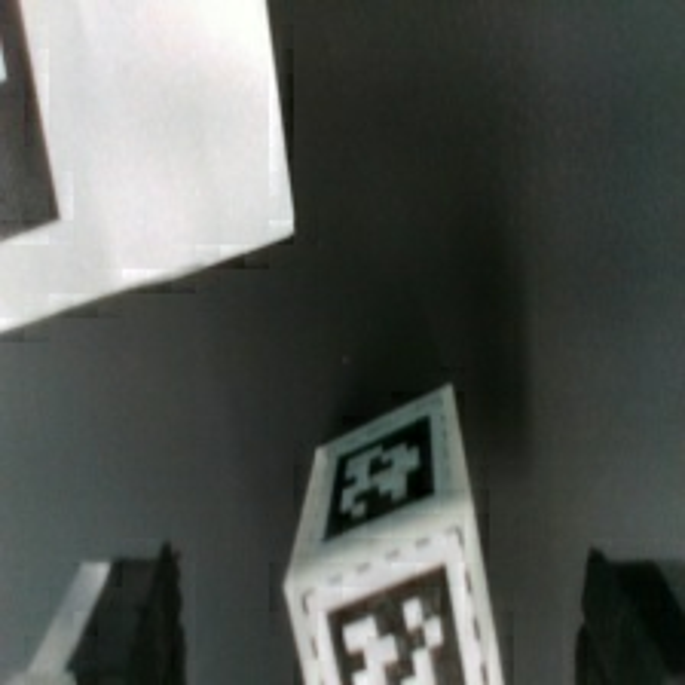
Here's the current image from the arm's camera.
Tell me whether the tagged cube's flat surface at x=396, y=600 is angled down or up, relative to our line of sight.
down
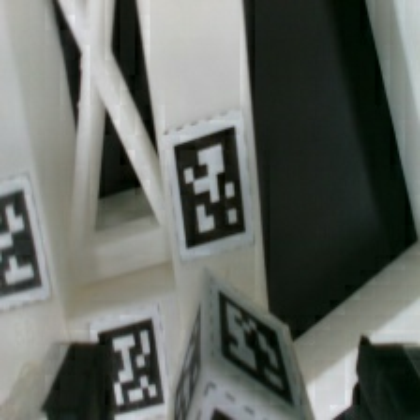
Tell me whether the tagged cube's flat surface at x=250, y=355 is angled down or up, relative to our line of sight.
up
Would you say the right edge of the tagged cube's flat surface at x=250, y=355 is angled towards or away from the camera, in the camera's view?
away from the camera
